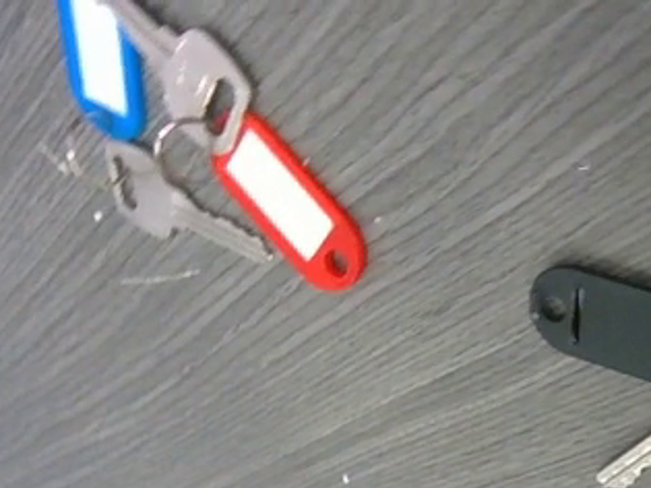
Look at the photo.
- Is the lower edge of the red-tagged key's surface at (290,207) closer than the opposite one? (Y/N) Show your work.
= Normal (right, down, forward): (-0.63, 0.22, -0.74)
Result: N
